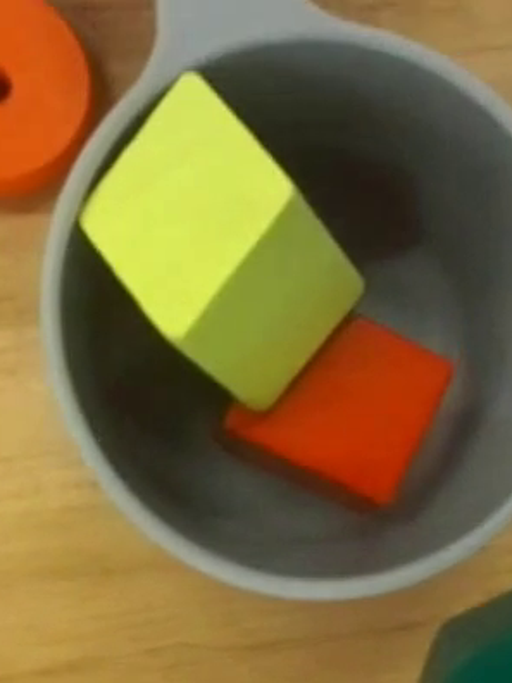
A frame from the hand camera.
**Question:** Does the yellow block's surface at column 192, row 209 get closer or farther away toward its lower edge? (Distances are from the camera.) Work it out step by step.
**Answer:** Normal (right, down, forward): (-0.26, -0.21, -0.94)
Result: closer

